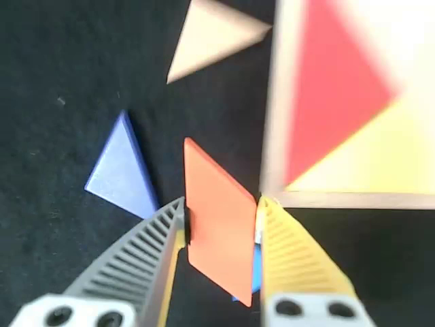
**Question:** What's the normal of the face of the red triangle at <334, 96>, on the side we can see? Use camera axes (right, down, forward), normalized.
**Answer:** [0.08, 0.42, -0.91]

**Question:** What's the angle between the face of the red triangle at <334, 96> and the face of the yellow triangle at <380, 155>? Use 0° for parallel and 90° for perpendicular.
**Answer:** 2°.

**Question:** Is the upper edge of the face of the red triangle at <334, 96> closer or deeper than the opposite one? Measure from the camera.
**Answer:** Closer.

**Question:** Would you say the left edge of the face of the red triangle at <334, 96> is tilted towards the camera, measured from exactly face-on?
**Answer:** Yes.

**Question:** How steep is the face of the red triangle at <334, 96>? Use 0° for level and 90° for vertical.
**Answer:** 4°.

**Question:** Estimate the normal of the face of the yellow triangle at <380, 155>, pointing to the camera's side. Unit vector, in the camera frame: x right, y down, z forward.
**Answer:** [0.05, 0.41, -0.91]

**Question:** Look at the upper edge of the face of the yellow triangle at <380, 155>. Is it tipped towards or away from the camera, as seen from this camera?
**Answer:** Towards.

